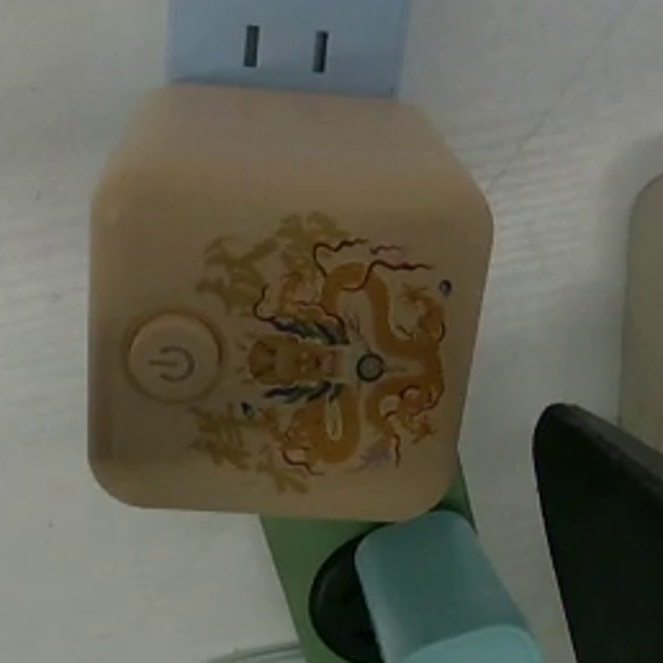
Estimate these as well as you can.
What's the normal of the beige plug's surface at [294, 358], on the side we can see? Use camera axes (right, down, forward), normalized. (0.09, 0.40, -0.91)
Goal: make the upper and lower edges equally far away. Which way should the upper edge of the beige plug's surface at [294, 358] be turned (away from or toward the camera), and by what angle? turn it away from the camera by 25°
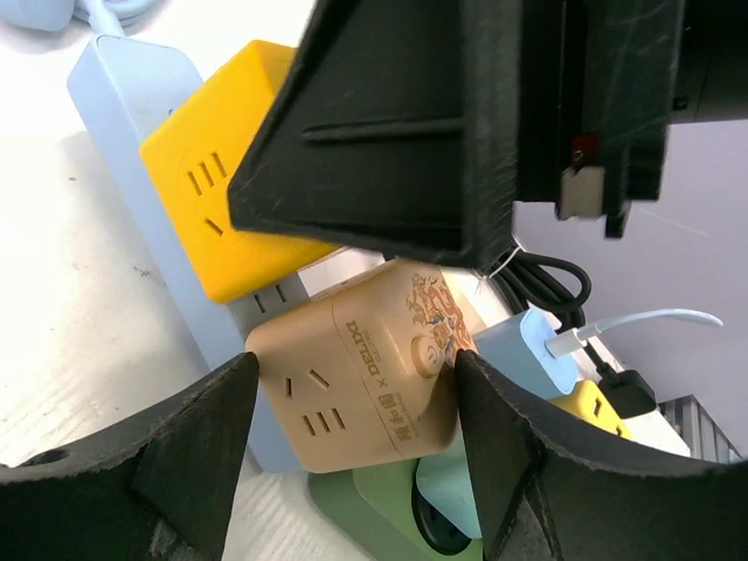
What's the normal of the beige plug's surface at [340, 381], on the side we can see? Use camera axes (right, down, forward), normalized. (-0.42, 0.25, -0.87)
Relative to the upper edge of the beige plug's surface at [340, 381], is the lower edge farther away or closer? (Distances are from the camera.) farther away
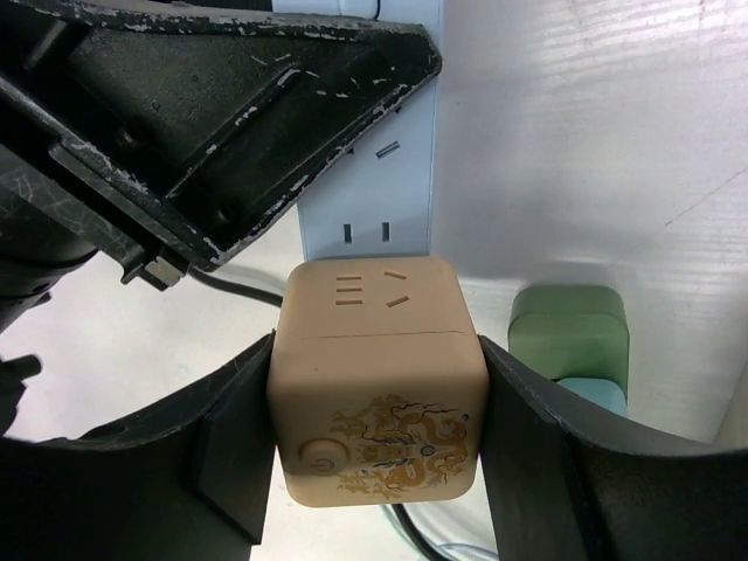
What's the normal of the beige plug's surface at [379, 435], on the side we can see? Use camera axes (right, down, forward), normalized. (0.04, 0.50, -0.86)
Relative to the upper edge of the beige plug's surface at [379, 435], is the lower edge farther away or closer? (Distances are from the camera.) farther away
